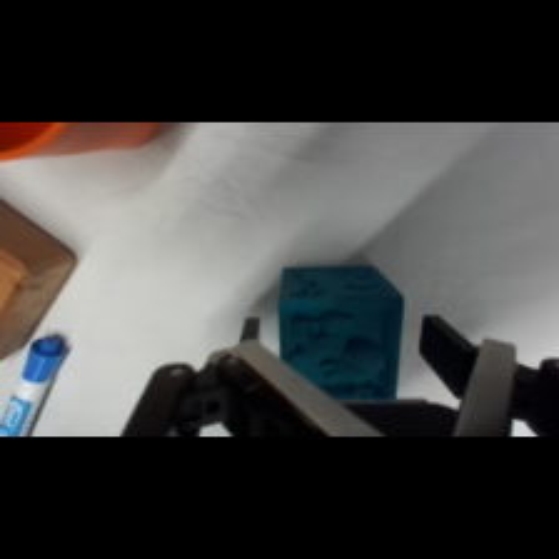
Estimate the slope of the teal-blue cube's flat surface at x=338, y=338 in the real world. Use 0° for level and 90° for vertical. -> 4°
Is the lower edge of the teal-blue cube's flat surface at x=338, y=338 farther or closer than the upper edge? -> farther
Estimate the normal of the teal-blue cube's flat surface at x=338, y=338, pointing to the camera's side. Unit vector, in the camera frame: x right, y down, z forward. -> [-0.06, 0.21, -0.98]
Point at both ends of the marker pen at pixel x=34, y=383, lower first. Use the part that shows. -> x=10, y=436 and x=56, y=336
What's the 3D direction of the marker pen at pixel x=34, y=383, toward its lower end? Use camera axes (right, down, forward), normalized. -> [-0.52, 0.83, 0.20]
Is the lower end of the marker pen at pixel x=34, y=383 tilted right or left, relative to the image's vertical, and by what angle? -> left by 25°
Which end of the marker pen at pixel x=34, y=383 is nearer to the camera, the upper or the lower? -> upper
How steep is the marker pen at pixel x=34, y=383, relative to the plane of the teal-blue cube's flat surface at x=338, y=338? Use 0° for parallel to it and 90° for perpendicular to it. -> 1°
